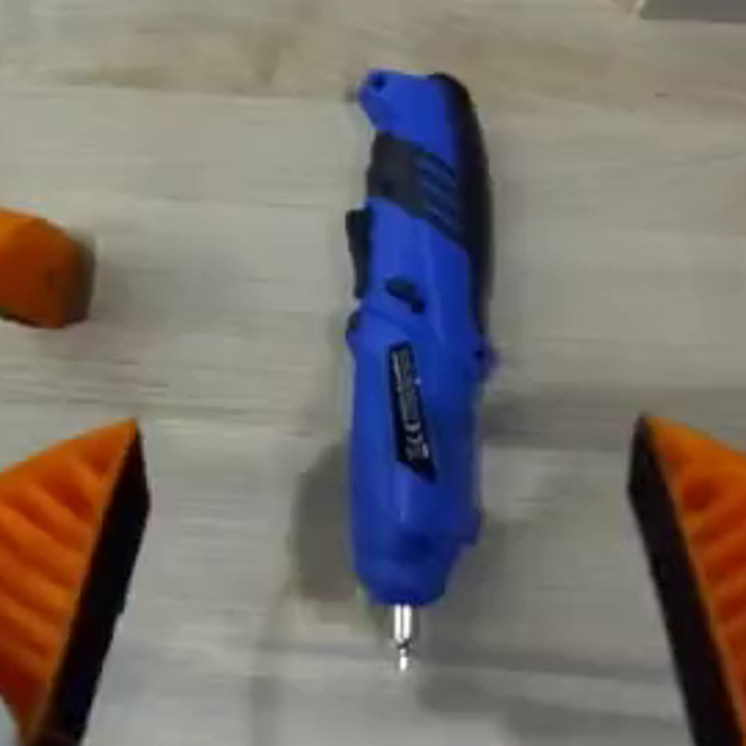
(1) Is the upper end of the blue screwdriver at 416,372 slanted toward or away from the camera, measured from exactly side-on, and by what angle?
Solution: away by 9 deg
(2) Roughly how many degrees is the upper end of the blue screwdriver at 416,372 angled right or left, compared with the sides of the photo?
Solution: right by 2 deg
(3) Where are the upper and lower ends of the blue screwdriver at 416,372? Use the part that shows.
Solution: 424,71 and 408,670
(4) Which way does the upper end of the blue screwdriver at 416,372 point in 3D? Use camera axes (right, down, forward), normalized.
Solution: x=0.03, y=-0.99, z=0.15
